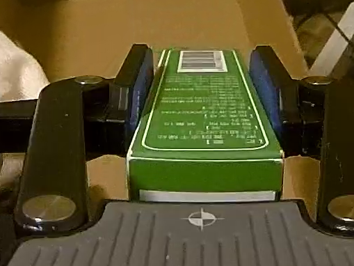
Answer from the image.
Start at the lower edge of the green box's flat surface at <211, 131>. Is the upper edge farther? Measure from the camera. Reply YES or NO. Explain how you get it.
Normal (right, down, forward): [0.00, -0.87, -0.50]
Result: YES

